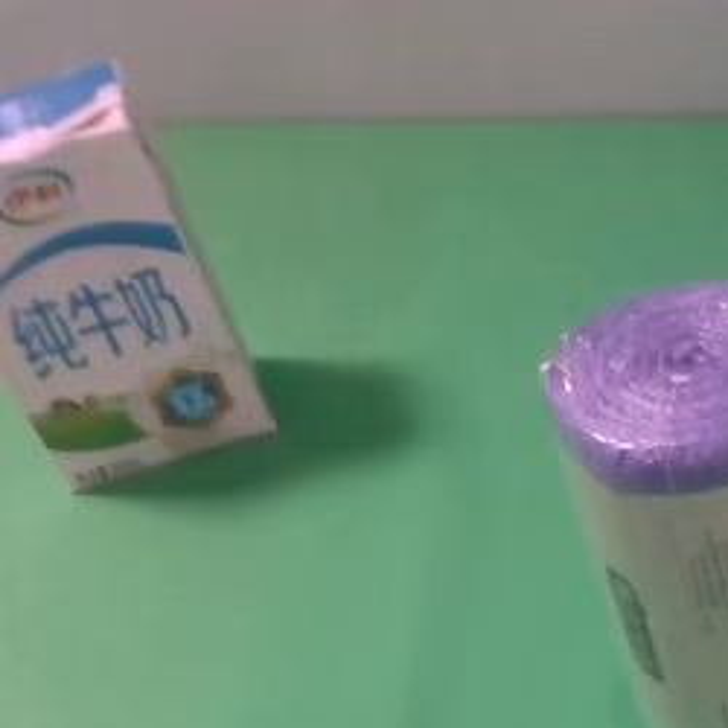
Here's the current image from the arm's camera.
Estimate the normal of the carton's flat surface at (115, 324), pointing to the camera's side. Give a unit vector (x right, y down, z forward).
[0.17, 0.53, -0.83]

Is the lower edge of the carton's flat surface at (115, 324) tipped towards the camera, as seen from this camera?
No

